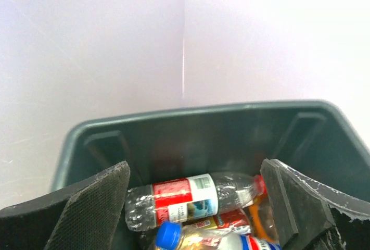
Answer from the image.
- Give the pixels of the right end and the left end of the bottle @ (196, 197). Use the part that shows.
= (264, 184) and (124, 211)
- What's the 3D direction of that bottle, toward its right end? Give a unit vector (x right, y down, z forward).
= (0.98, -0.09, 0.18)
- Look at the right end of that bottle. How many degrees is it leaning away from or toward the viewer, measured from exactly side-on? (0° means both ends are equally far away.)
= 12 deg away
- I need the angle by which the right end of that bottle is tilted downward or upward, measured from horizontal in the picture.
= 11 deg up
